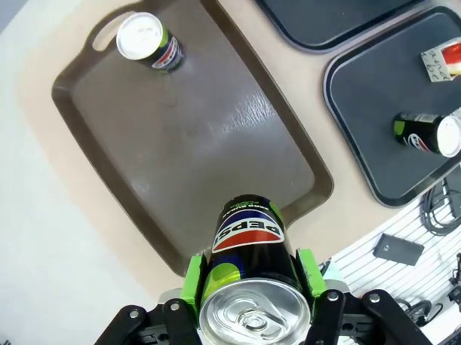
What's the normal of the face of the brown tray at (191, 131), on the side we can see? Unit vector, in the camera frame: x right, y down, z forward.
[-0.05, 0.24, -0.97]
